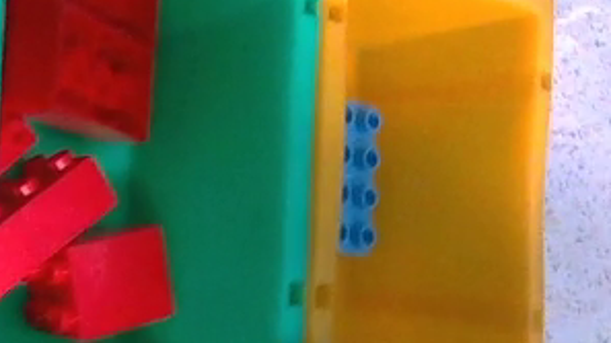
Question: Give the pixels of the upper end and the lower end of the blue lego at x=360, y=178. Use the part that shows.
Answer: x=362, y=101 and x=357, y=255

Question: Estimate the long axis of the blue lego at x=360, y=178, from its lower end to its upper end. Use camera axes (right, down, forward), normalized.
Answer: [0.03, -0.99, 0.11]

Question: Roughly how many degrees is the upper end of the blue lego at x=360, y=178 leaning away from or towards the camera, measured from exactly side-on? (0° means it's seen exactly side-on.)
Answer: 6 degrees away

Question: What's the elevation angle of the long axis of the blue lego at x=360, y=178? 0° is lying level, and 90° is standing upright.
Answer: 1 degree

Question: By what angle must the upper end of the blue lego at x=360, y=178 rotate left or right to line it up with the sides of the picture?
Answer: turn it 2 degrees left

